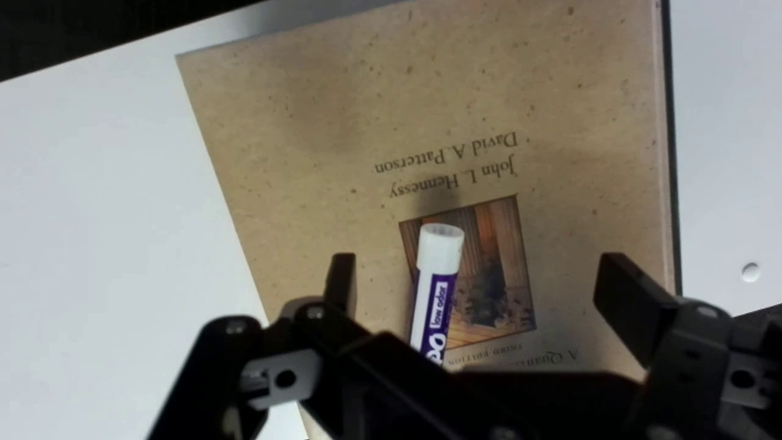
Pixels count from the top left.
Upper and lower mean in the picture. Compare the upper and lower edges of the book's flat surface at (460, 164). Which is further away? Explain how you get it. Normal (right, down, forward): [0.06, 0.28, -0.96]
Result: Lower
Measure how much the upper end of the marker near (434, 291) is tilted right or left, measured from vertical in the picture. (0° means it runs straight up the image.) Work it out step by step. Ends: upper (441, 223); lower (425, 362)
Result: 7 deg right
